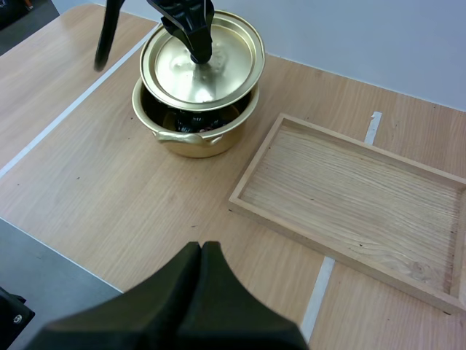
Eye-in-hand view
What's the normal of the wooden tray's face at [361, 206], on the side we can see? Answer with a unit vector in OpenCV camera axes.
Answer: [-0.03, -0.52, -0.86]
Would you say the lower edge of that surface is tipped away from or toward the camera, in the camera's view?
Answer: toward
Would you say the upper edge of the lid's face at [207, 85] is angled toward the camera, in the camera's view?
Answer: no
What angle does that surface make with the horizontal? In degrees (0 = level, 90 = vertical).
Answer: 14 degrees
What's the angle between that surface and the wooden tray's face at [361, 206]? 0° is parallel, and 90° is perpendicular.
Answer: 14 degrees
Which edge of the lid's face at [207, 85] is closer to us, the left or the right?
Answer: right
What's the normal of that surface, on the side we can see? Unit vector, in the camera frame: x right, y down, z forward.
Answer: [-0.07, -0.30, -0.95]
